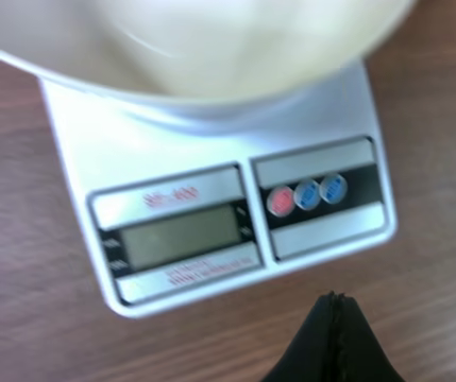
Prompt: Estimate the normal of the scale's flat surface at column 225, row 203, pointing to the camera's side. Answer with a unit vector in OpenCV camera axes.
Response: x=0.00, y=0.06, z=-1.00

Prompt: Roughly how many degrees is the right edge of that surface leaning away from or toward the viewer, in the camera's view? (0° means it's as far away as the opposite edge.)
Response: 0°

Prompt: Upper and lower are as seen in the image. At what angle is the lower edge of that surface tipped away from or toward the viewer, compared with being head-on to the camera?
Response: 5° away

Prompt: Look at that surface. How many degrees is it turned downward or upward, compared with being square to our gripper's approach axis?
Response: 23° up

